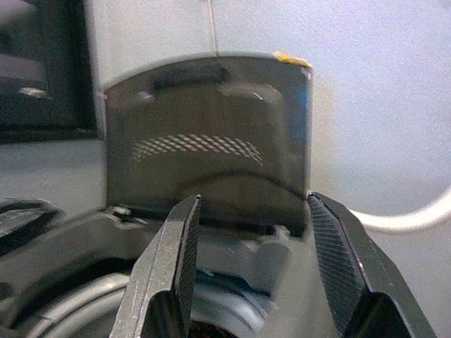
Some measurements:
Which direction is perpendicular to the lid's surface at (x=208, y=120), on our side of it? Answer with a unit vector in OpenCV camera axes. [-0.41, 0.21, -0.89]
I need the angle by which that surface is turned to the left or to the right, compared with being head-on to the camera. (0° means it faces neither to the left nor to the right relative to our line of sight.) Left by 27 degrees
